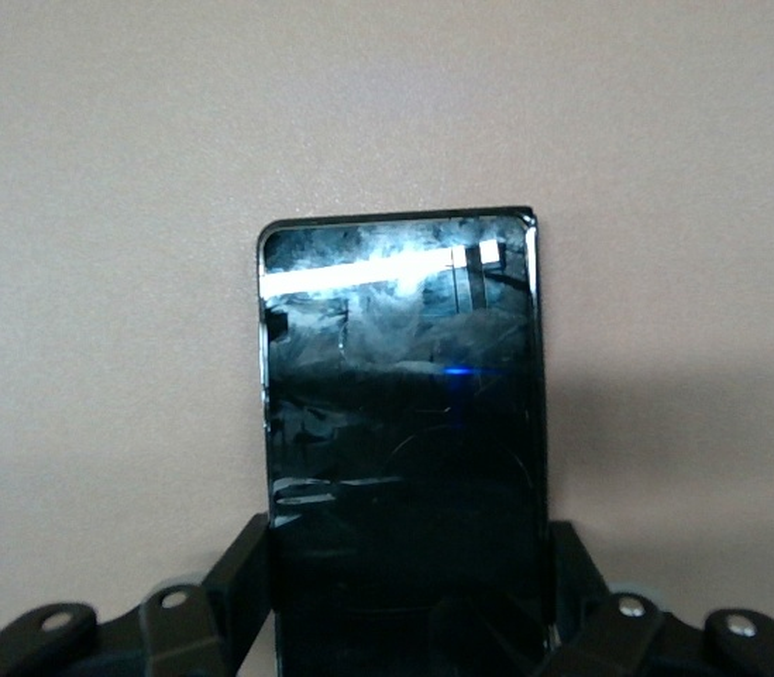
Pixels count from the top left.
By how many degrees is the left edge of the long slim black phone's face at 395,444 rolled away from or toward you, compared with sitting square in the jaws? 1° away.
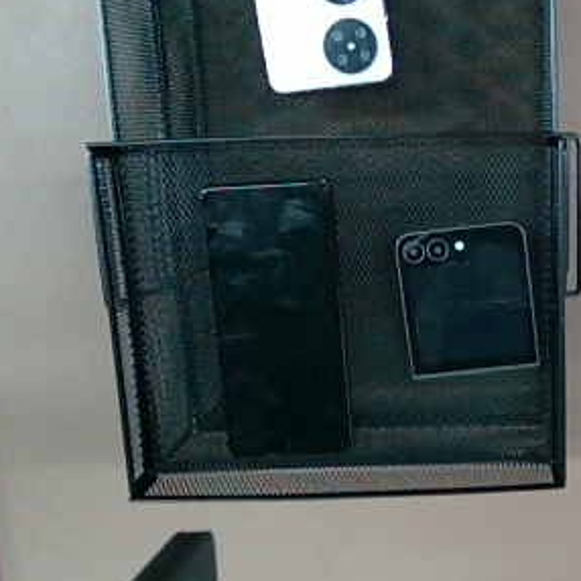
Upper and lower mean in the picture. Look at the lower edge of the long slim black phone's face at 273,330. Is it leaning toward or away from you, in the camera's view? Away.
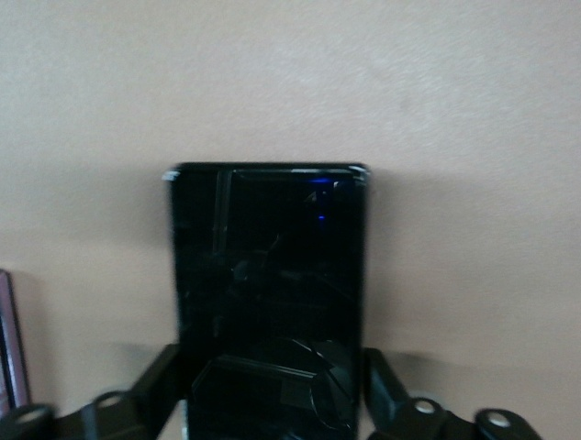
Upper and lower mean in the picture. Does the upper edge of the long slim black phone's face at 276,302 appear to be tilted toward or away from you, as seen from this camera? Toward.
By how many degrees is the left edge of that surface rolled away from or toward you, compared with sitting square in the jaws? 9° away.
